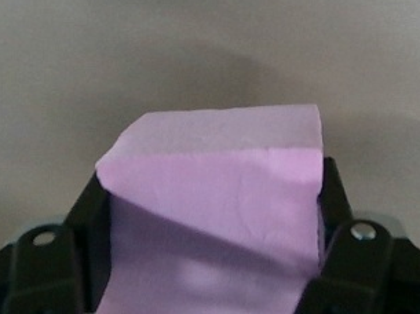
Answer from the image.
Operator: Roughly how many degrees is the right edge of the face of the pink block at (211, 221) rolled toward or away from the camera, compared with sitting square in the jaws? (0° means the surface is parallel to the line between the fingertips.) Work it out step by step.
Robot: Normal (right, down, forward): [-0.17, 0.30, -0.94]
Line between the fingertips: [1.00, 0.00, -0.07]
Result: 5 degrees toward.
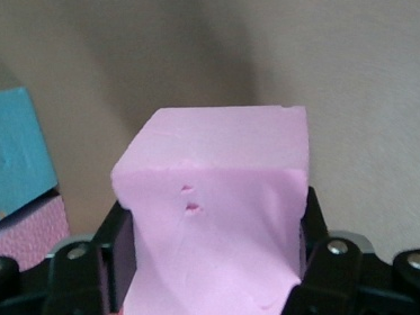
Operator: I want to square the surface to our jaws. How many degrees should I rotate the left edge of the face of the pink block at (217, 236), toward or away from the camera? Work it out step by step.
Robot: Normal (right, down, forward): [-0.15, 0.43, -0.89]
Line between the fingertips: [1.00, 0.00, -0.08]
Result: Turn it 5 degrees toward the camera.
